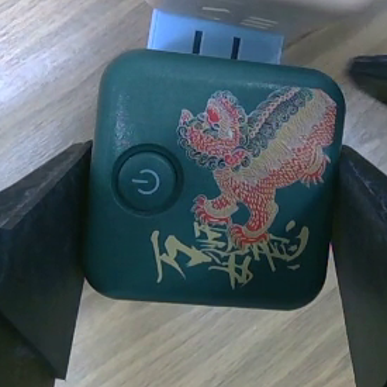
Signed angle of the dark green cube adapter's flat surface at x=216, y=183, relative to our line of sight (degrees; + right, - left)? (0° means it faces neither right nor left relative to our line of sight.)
3
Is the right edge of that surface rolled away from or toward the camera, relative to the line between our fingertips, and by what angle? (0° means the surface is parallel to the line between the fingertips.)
5 deg away.
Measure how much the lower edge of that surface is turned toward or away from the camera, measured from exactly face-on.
8 deg away.
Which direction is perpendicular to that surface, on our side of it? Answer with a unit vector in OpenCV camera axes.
x=0.02, y=0.15, z=-0.99
